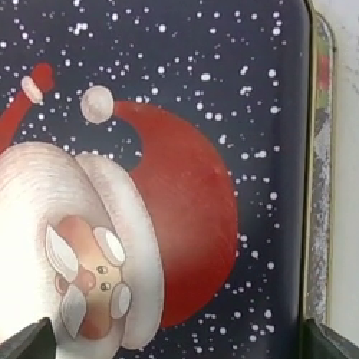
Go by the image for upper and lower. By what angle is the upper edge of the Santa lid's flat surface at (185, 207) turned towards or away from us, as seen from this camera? towards by 6°
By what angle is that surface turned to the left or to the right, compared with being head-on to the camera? left by 22°
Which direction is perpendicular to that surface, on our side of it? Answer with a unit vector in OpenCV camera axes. (-0.38, 0.05, -0.92)
